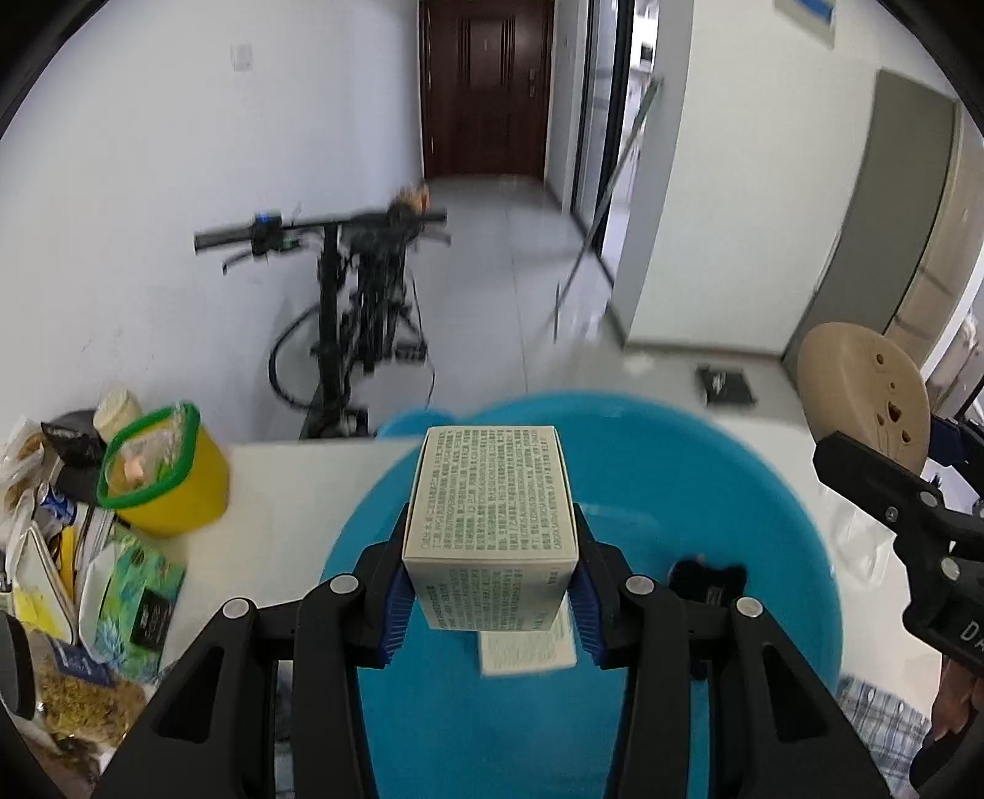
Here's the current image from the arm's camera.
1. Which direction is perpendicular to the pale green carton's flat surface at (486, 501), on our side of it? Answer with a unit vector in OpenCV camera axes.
(-0.03, -0.79, -0.62)
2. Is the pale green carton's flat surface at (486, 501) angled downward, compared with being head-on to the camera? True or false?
false
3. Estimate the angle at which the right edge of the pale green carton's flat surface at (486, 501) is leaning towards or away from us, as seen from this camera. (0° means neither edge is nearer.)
towards by 3 deg
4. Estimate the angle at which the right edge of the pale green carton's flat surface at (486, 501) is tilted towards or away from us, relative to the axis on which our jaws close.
towards by 3 deg
